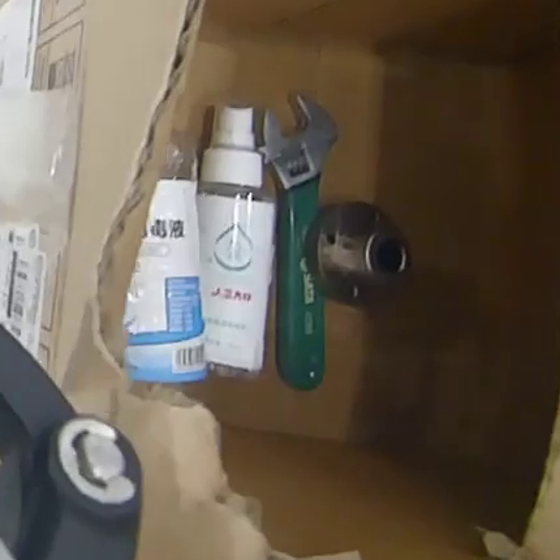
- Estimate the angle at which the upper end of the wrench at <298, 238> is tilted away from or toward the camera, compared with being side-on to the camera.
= 0°
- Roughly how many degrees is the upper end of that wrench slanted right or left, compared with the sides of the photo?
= 0°
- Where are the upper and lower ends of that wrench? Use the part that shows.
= <294, 94> and <296, 388>
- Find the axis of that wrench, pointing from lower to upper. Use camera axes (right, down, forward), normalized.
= x=0.06, y=-1.00, z=-0.05
